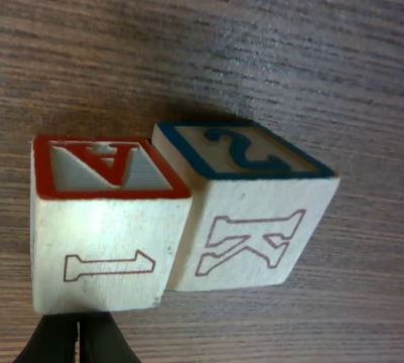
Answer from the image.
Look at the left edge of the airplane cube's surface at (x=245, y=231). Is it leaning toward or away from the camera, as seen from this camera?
Toward.
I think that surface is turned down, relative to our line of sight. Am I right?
Yes.
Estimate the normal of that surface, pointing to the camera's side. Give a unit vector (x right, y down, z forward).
x=0.39, y=0.52, z=-0.76
